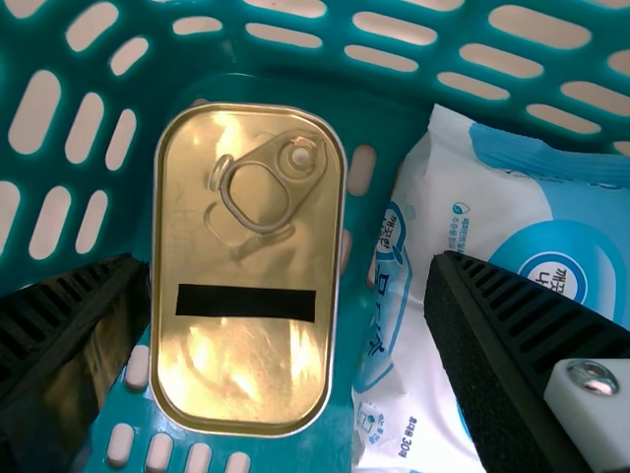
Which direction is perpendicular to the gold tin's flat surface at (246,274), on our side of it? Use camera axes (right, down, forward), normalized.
(0.01, 0.09, -1.00)
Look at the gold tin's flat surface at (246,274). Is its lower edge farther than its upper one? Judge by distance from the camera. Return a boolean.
True
